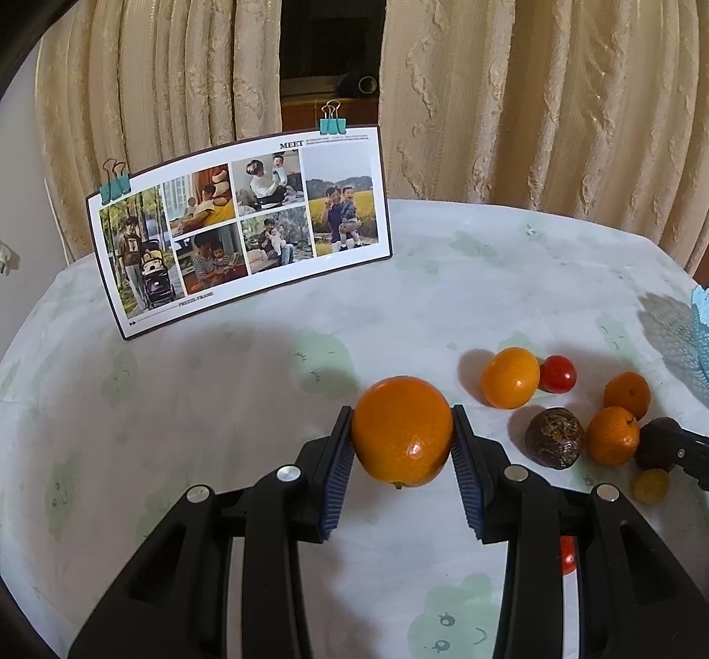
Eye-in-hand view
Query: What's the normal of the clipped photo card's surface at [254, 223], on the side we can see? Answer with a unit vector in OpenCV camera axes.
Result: [0.37, 0.36, -0.86]
